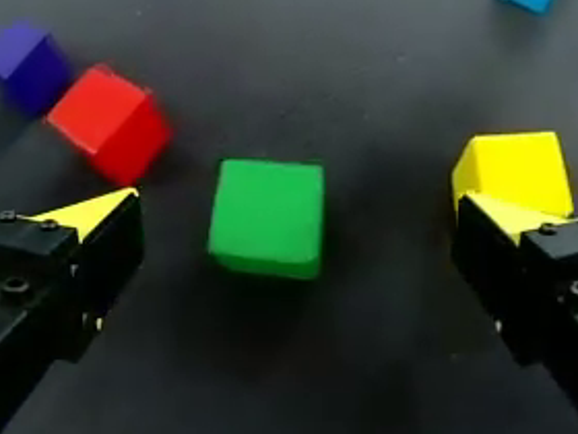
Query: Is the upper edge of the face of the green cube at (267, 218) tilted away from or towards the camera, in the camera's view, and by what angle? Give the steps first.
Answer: Normal (right, down, forward): x=-0.08, y=-0.32, z=-0.94
Result: 19 degrees away
